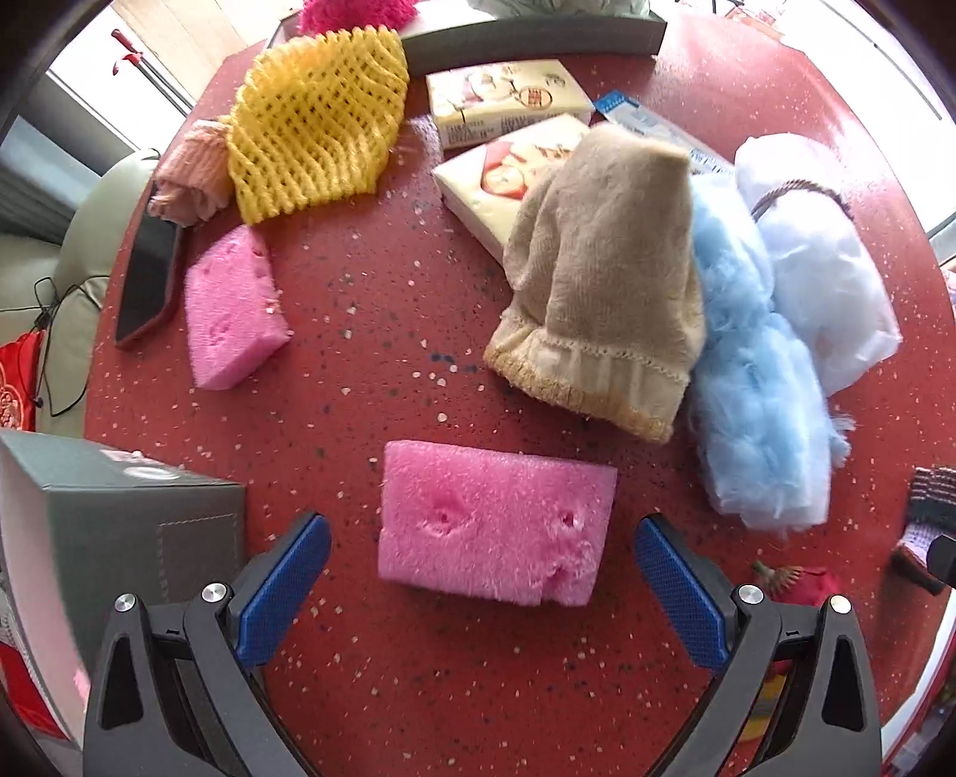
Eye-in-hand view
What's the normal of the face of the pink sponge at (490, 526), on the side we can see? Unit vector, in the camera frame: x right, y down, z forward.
(-0.13, -0.08, -0.99)

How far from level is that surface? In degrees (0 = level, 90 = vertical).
6°

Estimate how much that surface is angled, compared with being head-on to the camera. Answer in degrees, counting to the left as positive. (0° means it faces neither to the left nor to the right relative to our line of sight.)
6

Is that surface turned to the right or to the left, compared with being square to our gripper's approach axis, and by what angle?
left by 8°

